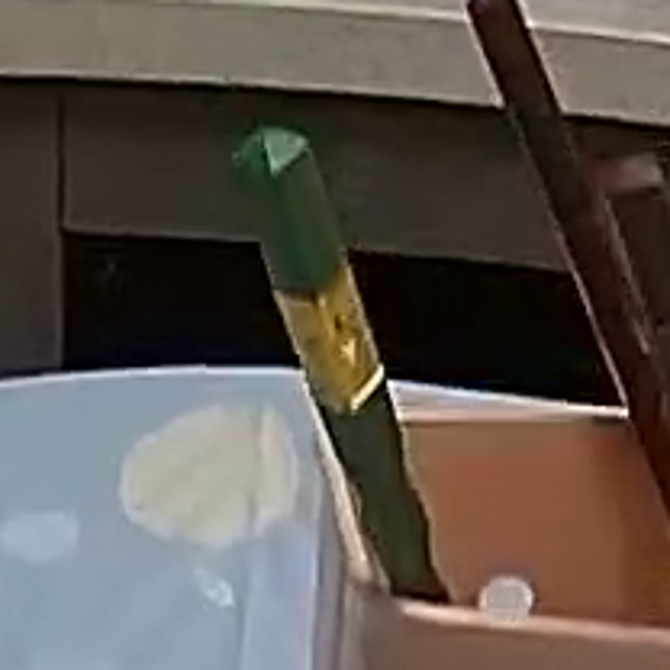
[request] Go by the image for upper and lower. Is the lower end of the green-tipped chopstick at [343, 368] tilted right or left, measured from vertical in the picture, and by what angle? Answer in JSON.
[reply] {"direction": "right", "degrees": 18}
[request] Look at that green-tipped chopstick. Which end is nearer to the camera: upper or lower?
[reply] upper
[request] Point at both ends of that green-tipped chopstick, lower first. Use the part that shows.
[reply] [421, 608] and [265, 128]
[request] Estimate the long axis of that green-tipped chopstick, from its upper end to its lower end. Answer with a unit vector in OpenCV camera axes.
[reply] (0.23, 0.71, 0.67)
